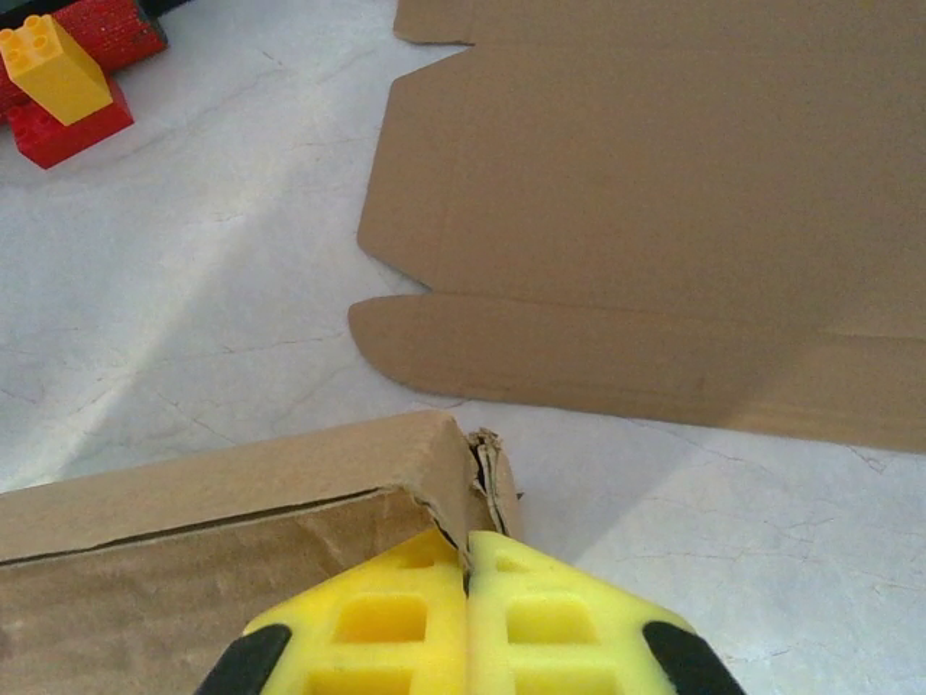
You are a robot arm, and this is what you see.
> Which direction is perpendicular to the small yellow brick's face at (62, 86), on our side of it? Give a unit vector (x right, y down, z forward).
[0.49, 0.82, -0.30]
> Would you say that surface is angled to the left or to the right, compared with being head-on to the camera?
To the right
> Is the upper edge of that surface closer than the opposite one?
Yep
